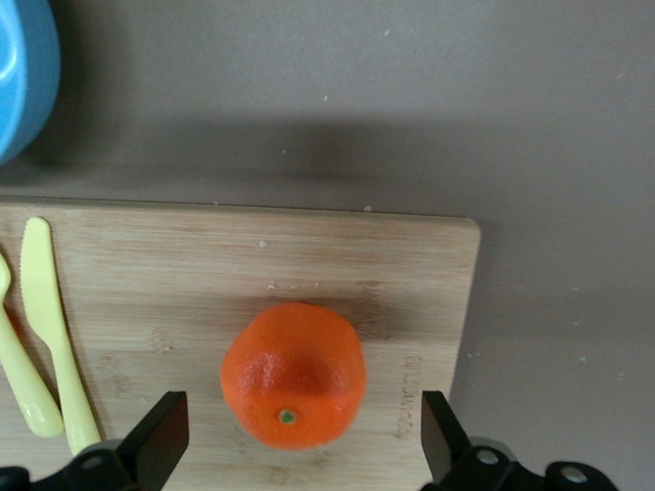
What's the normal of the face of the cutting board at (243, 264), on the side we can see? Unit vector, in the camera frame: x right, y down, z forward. x=-0.02, y=0.37, z=-0.93
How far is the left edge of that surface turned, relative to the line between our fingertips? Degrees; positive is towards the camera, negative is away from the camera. -1
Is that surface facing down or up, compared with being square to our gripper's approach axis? down
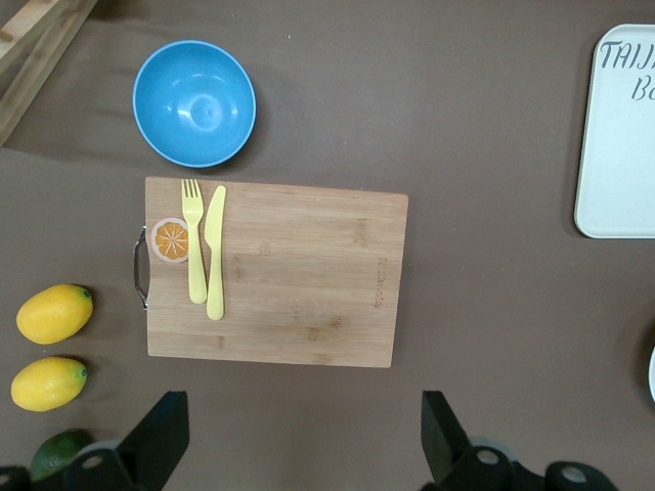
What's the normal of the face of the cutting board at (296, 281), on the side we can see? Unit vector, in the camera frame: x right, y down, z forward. x=0.04, y=0.17, z=-0.98
